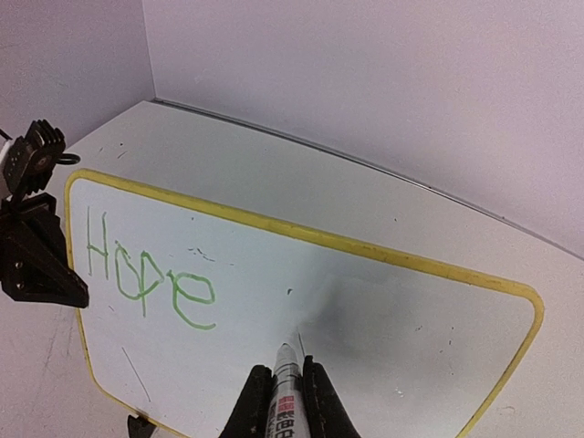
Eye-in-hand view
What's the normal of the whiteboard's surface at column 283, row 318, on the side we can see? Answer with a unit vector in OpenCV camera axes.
[-0.23, 0.25, -0.94]
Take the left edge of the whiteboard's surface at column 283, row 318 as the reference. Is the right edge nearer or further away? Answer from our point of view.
nearer
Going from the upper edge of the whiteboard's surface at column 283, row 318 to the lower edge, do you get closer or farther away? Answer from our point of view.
farther away
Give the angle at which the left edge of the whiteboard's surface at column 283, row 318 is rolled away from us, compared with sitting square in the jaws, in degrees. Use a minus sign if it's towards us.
14
